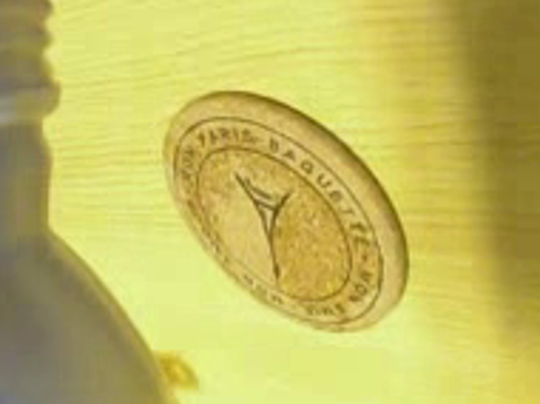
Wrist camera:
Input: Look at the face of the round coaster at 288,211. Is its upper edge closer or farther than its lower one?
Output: closer
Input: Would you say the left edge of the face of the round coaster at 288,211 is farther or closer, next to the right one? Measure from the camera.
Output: farther
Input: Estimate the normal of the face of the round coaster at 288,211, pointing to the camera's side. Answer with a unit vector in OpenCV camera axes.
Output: (-0.60, 0.54, -0.59)
